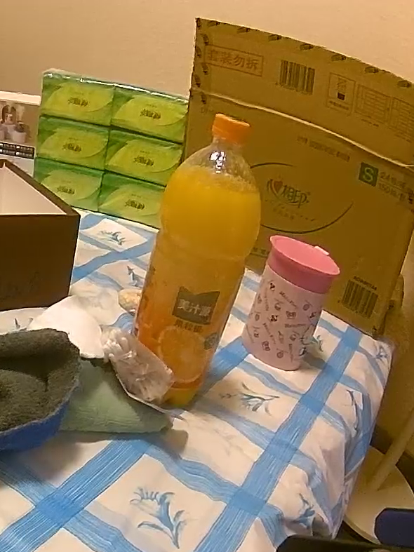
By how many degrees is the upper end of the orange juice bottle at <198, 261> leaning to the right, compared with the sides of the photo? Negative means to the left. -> 14
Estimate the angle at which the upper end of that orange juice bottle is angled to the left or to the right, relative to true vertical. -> 1 deg to the left
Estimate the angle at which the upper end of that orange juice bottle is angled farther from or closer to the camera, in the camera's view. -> 13 deg closer to the camera
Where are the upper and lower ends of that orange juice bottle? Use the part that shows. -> <228, 116> and <156, 405>
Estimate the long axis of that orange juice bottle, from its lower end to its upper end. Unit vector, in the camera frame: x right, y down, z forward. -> (0.29, -0.93, -0.22)
